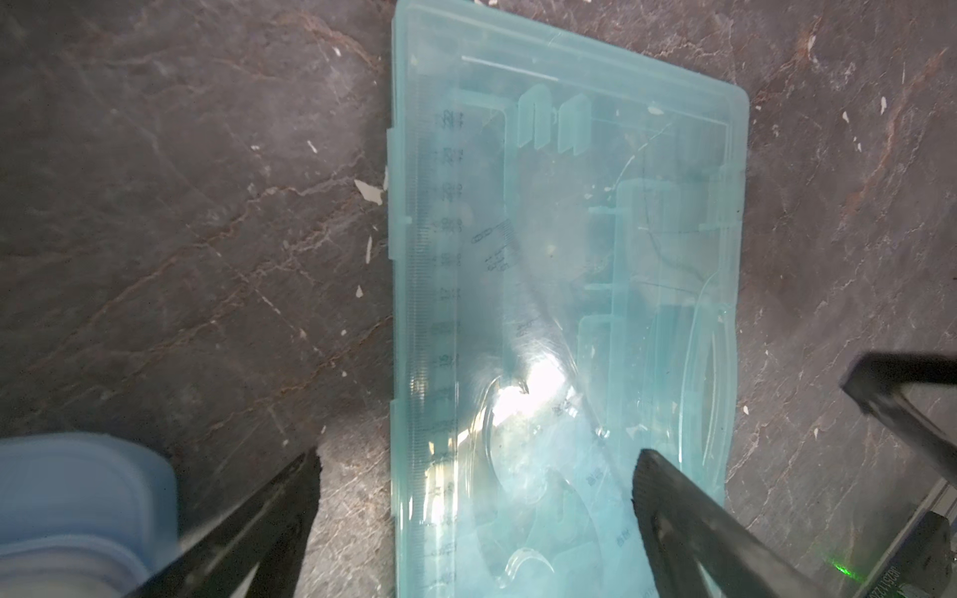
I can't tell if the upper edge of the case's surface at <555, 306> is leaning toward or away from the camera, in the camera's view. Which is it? toward
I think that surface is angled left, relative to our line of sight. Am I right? nope
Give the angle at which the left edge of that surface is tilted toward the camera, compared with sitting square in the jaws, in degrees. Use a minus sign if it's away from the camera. 22
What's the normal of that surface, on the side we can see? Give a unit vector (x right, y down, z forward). (0.37, 0.11, -0.92)
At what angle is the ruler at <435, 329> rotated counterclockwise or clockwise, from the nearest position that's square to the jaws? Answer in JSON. {"direction": "clockwise", "degrees": 2}
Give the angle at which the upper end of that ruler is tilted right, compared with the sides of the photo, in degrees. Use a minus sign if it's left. 1
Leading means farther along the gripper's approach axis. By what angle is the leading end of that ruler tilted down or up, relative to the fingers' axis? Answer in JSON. {"direction": "up", "degrees": 68}
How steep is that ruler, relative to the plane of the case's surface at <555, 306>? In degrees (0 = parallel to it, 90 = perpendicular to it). 0°
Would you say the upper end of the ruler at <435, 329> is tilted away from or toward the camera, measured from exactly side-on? toward
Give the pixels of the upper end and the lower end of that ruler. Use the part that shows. <439, 100> and <429, 597>
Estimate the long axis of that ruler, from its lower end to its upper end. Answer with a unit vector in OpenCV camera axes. (0.03, -0.99, -0.11)
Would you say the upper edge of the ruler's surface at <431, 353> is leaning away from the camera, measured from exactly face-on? nope
